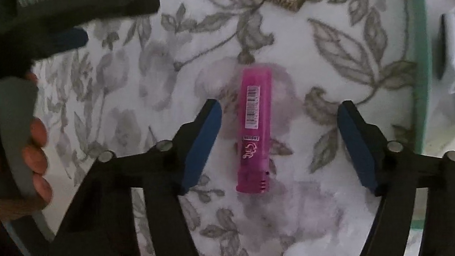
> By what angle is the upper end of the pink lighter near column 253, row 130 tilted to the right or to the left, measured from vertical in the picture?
Right by 1 degree.
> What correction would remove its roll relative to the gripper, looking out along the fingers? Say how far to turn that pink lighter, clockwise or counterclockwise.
0 degrees.
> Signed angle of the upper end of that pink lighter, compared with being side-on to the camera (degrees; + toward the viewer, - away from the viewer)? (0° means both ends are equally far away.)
0
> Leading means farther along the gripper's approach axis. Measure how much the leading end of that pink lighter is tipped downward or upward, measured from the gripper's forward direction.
Up by 53 degrees.
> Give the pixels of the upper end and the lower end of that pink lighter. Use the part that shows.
column 255, row 66 and column 253, row 193
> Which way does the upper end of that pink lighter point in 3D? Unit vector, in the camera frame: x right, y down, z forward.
[0.05, -1.00, 0.01]
